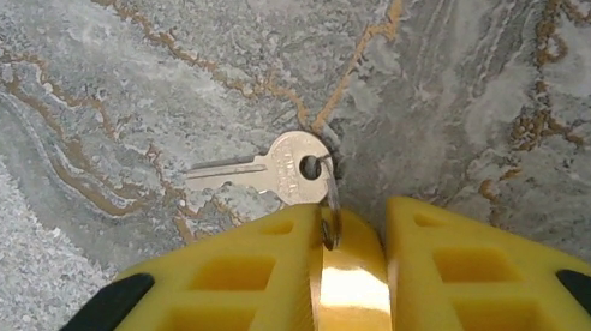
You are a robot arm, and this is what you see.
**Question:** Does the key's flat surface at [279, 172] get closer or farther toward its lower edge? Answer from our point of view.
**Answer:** farther

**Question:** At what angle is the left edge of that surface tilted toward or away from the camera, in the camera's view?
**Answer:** away from the camera by 32 degrees

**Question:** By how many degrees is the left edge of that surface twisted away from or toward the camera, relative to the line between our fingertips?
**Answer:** away from the camera by 22 degrees

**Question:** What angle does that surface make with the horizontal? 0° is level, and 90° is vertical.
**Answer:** 1 degree

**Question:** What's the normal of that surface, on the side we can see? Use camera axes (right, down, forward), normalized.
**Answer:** [-0.47, 0.29, -0.83]

